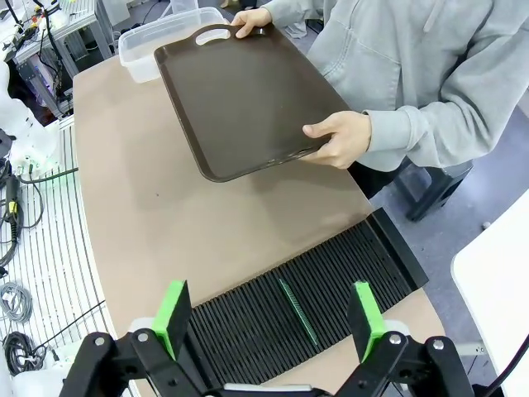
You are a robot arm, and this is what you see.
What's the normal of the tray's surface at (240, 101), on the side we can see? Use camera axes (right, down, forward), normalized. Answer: [0.03, -0.45, -0.89]
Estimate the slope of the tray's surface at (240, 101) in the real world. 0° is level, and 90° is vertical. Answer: 2 degrees
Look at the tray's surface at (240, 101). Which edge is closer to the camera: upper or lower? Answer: Lower
